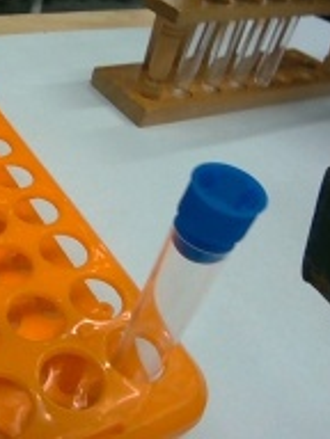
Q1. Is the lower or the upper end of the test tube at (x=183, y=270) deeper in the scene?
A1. lower

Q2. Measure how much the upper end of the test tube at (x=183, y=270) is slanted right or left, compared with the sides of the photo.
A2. right by 29°

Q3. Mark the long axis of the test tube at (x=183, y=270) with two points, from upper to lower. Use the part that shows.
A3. (x=239, y=169) and (x=125, y=373)

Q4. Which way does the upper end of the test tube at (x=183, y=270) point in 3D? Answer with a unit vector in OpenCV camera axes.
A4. x=0.32, y=-0.69, z=-0.65

